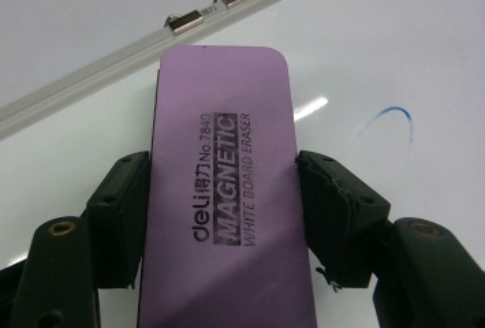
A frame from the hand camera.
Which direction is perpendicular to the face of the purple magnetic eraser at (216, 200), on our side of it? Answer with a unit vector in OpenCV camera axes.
(0.15, -0.35, -0.92)

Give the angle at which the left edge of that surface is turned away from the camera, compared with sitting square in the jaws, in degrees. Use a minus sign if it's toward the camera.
0

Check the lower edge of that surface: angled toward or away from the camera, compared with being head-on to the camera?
toward the camera

